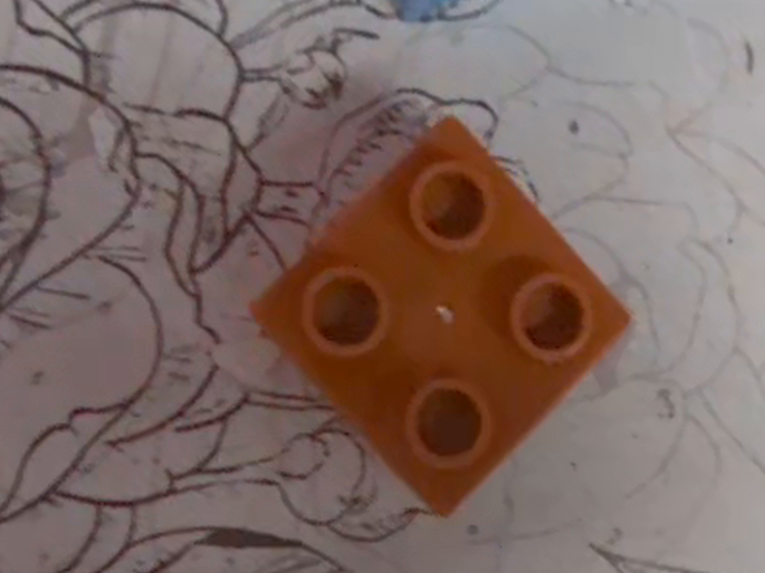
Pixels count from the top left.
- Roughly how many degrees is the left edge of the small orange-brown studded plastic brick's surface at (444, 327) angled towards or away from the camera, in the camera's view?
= 3° towards the camera.
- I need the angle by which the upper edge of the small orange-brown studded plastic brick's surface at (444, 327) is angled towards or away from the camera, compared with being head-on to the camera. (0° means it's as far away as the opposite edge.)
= 2° away from the camera.
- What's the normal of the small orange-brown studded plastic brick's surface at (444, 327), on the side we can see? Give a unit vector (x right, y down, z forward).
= (0.00, -0.07, -1.00)
